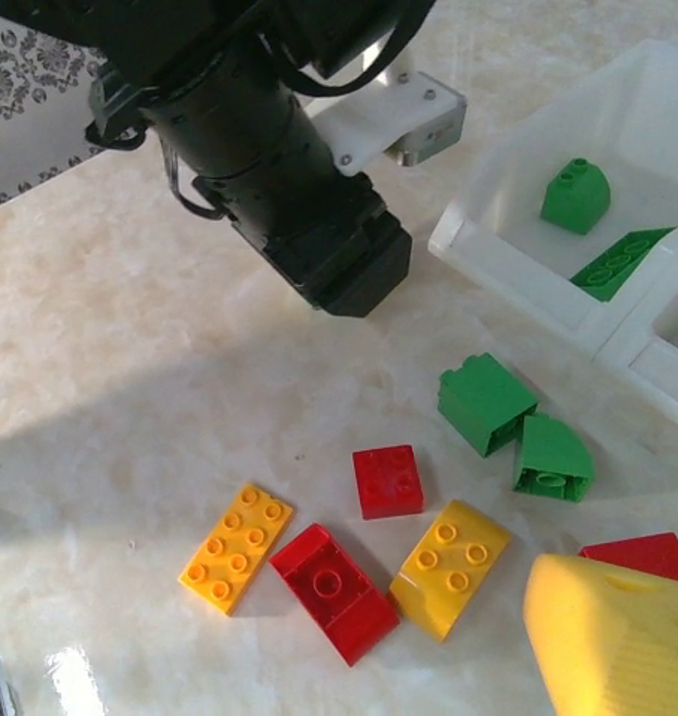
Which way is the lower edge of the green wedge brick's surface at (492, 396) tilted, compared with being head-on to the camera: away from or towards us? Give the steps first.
Normal (right, down, forward): (-0.10, -0.57, -0.81)
Result: towards
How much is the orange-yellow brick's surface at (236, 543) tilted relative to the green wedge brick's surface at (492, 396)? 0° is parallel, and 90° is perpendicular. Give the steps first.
Normal (right, down, forward): (-0.06, -0.56, -0.83)
Other normal: (-0.10, -0.57, -0.81)
Result: 3°
